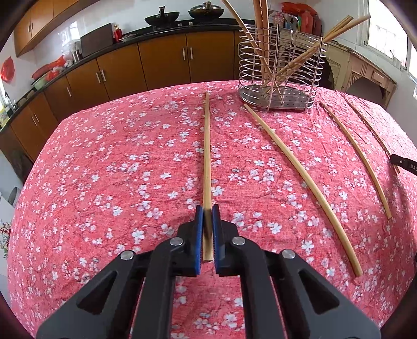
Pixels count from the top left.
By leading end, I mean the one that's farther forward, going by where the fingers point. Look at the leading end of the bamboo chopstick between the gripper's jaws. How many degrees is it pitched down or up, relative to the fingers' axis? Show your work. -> Ends: upper x=207, y=91; lower x=207, y=260
Axis, lower to upper (right, down, forward): x=-0.01, y=-0.78, z=0.63
Fingers: x=-0.01, y=-0.26, z=0.96
Result: Up by 36°
